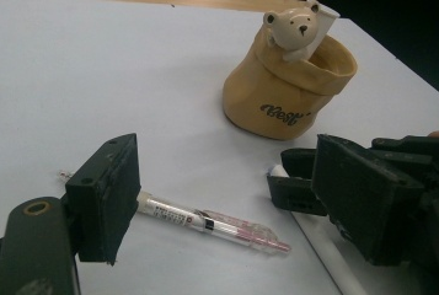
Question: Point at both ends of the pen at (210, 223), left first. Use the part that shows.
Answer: (136, 201) and (290, 246)

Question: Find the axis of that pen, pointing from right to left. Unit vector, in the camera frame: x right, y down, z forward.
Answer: (-0.93, -0.32, -0.21)

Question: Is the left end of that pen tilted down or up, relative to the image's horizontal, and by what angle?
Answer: 16 degrees up

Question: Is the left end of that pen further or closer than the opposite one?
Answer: closer

